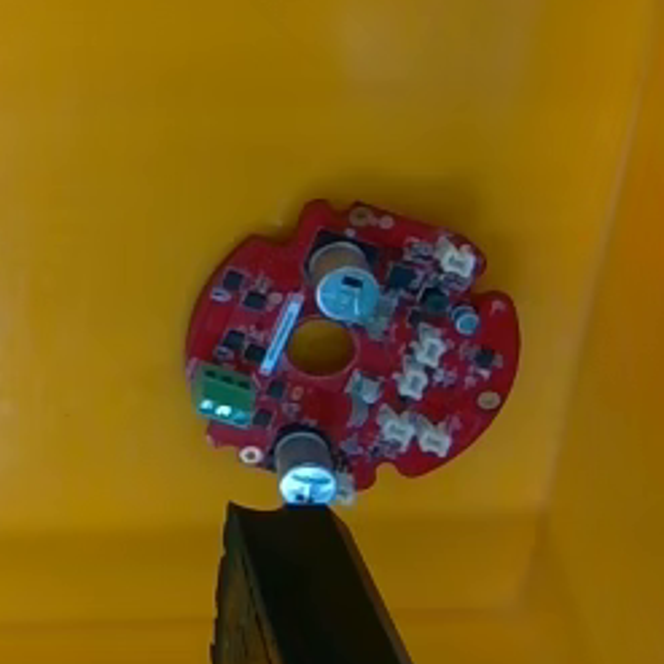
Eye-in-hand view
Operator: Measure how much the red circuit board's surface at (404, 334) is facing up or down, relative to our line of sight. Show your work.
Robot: Normal (right, down, forward): [0.09, 0.54, -0.84]
Result: down by 33 deg
